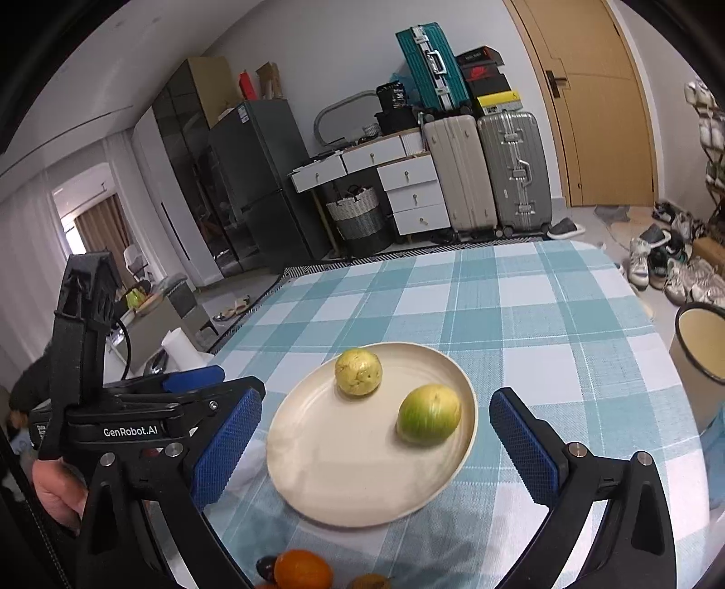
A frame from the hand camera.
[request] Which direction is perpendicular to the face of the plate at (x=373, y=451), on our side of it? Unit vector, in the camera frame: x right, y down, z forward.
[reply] x=-0.35, y=-0.82, z=-0.45
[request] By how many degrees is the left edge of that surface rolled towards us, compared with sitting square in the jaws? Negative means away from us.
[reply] -19
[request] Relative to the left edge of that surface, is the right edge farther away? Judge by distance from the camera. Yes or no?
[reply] No
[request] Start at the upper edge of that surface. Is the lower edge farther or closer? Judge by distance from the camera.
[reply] Closer
